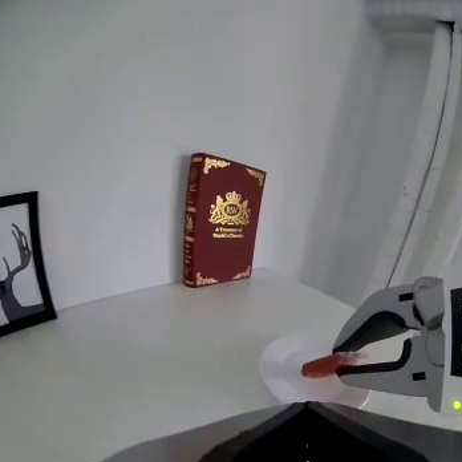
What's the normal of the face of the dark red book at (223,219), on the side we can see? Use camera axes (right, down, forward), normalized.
x=0.56, y=0.17, z=-0.81

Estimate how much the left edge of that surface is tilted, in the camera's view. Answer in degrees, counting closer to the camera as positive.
33

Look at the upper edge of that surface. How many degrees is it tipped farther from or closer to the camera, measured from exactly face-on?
9° closer to the camera

